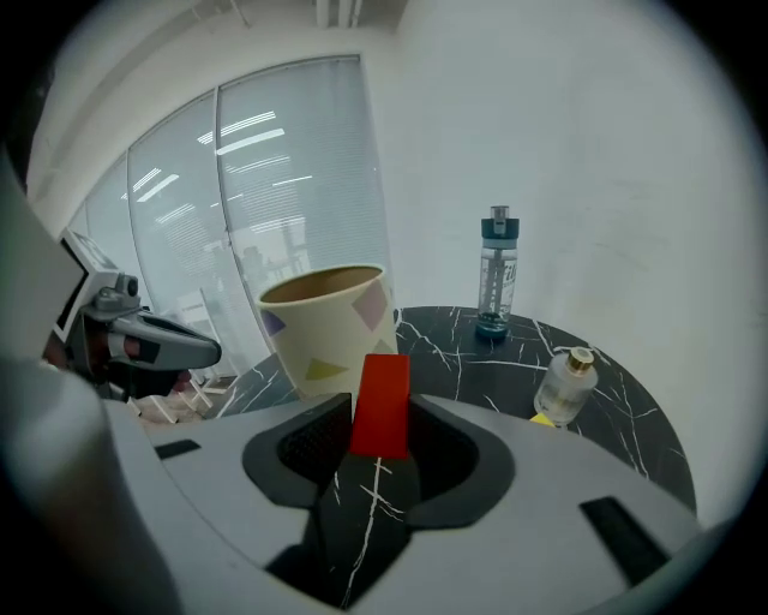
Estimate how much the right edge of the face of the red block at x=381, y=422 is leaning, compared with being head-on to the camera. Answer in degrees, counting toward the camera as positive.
1

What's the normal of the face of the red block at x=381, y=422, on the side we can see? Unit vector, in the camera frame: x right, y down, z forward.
x=-0.01, y=-0.65, z=-0.76

